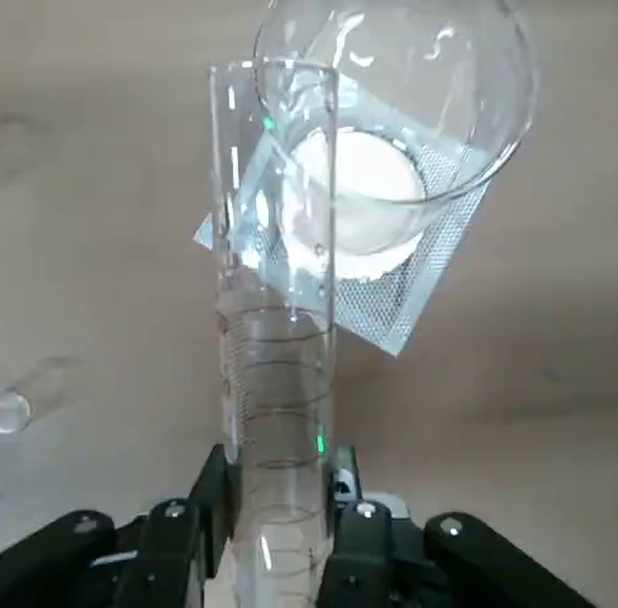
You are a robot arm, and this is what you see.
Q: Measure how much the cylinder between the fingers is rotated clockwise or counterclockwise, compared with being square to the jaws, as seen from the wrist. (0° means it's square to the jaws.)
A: 1 degree counterclockwise.
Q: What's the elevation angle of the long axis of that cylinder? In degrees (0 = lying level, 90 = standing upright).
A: 17 degrees.
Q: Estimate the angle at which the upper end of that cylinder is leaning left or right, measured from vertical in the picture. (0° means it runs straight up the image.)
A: 2 degrees left.
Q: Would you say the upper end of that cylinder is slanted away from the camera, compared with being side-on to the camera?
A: Nope.
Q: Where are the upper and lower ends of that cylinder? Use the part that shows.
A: (267,59) and (286,607)
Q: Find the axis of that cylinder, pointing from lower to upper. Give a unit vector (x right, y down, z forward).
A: (-0.02, -0.98, -0.20)
